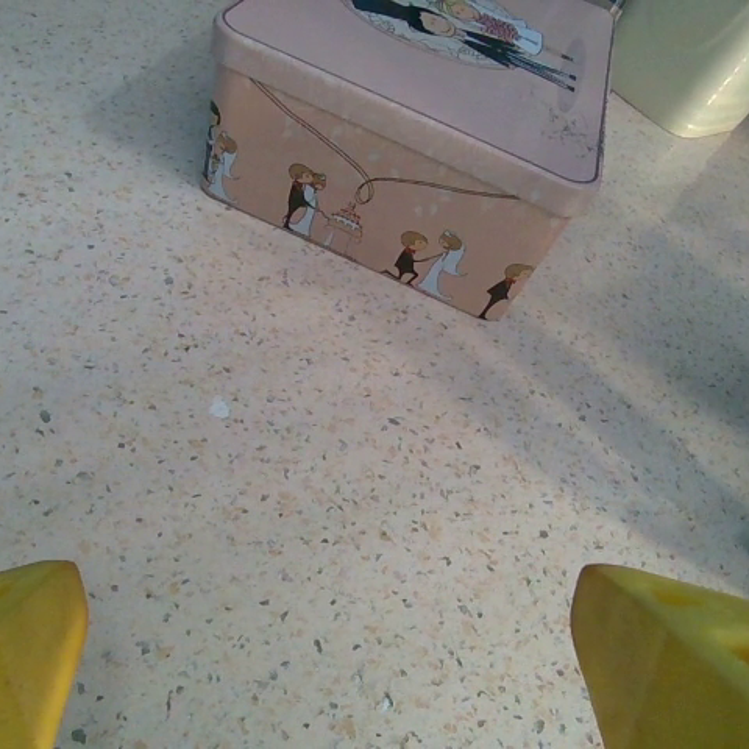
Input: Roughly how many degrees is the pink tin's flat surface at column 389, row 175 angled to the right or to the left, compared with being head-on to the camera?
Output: left by 18°
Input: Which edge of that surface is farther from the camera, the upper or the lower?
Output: lower
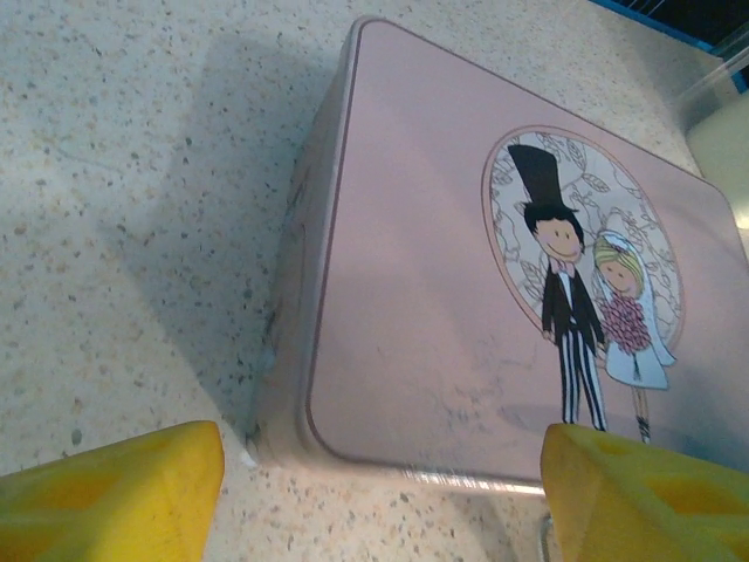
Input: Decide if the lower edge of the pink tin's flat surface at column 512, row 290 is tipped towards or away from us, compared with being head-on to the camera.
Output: towards
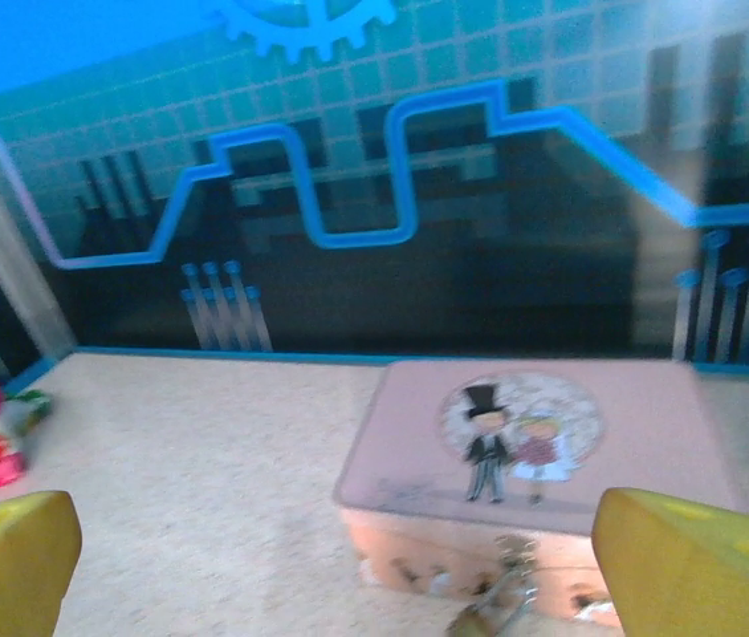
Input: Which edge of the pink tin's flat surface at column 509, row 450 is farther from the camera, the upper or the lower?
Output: upper
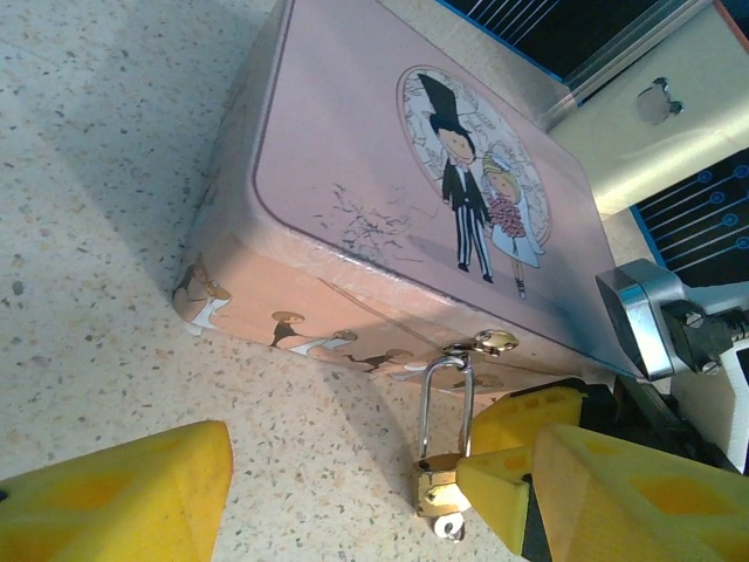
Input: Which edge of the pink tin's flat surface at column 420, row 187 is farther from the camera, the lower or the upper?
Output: upper
